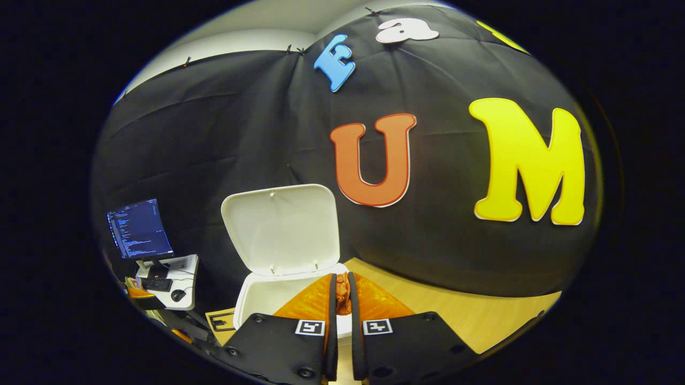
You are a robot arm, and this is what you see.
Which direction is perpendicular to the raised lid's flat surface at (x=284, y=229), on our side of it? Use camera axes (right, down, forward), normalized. x=0.33, y=0.27, z=-0.90
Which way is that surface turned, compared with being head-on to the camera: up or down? Down
